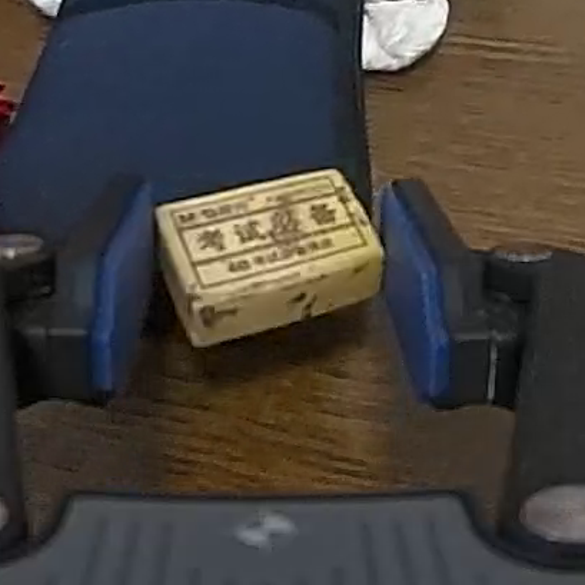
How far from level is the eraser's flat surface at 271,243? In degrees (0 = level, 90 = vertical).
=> 8°
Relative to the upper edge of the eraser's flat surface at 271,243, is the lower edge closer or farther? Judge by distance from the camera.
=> closer
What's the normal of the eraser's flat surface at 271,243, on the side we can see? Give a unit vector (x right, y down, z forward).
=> (0.06, -0.60, -0.80)
